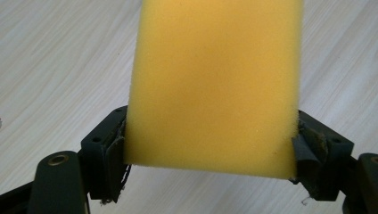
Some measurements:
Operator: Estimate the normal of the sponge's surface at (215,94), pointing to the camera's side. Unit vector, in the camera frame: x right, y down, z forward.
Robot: (-0.07, -0.06, -1.00)
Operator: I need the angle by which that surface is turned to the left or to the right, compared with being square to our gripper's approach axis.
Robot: Left by 4 degrees
